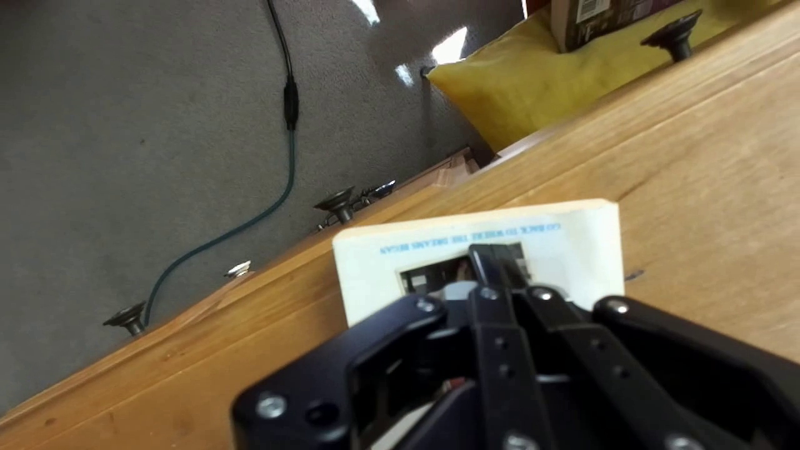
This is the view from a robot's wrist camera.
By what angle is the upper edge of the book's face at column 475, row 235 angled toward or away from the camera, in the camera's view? 13 degrees toward the camera.
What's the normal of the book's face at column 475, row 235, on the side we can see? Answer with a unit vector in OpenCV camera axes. (-0.11, 0.21, -0.97)
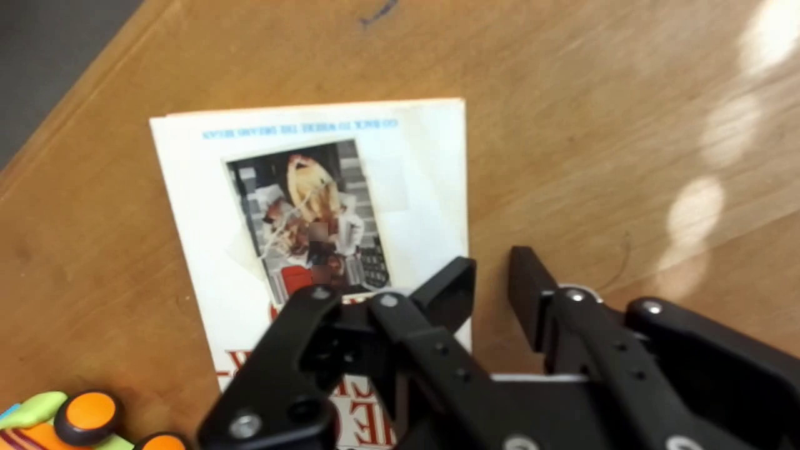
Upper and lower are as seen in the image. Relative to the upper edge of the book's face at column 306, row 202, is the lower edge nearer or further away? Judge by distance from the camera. Further away.
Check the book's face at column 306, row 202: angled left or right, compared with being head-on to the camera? Left.
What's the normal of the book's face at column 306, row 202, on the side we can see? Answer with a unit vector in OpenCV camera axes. (-0.17, 0.30, -0.94)
